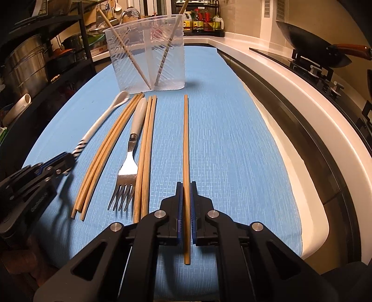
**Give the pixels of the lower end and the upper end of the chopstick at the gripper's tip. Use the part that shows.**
(x=187, y=264) and (x=185, y=94)

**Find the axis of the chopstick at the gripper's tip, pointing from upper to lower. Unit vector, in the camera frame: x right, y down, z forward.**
x=0.01, y=0.76, z=-0.65

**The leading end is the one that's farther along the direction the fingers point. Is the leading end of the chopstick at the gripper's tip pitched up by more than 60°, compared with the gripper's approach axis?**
no

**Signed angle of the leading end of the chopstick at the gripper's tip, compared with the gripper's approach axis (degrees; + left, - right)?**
0

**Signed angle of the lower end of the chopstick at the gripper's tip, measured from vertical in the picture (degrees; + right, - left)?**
0

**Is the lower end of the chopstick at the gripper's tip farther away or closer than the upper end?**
closer

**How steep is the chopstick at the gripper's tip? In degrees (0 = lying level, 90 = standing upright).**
0°

